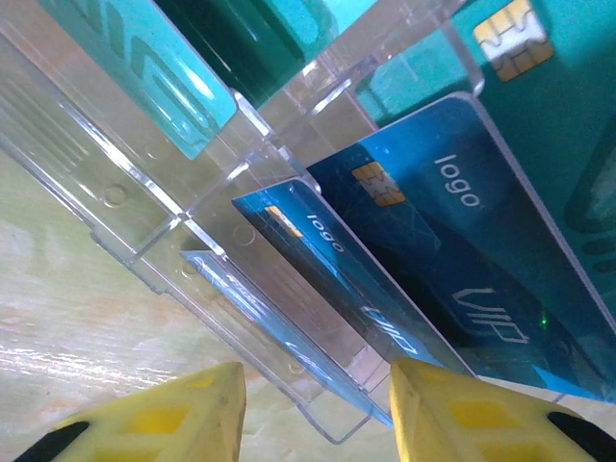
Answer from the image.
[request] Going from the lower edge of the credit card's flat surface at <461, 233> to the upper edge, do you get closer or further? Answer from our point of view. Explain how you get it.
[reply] Normal (right, down, forward): [-0.53, 0.70, -0.48]
Result: Closer
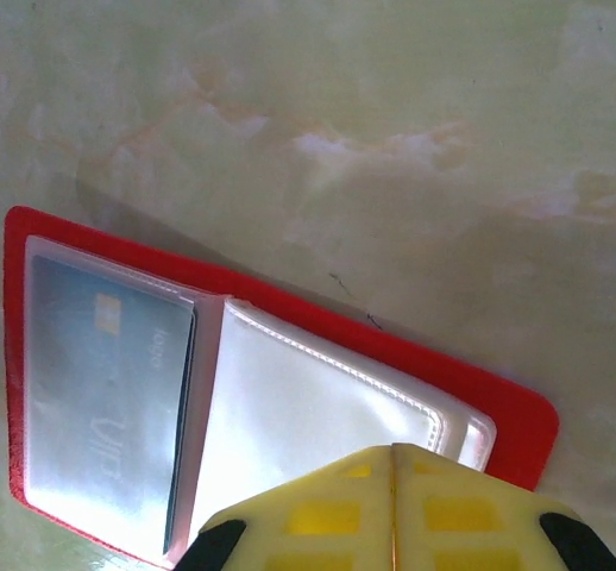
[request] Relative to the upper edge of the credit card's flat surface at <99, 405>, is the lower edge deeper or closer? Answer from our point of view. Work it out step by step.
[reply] Normal (right, down, forward): [-0.40, 0.23, -0.89]
Result: Deeper
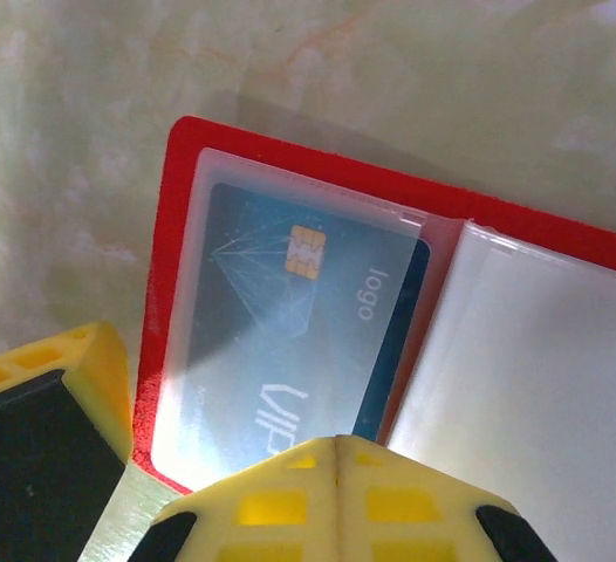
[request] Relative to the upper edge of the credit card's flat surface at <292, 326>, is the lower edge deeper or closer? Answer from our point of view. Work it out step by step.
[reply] Normal (right, down, forward): [-0.44, 0.16, -0.89]
Result: Deeper
